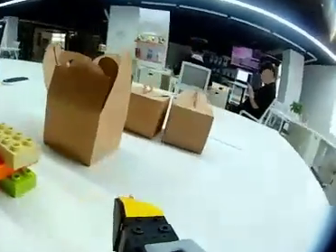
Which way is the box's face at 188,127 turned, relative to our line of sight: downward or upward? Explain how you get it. Normal (right, down, forward): x=-0.09, y=0.29, z=-0.95
Result: Down.
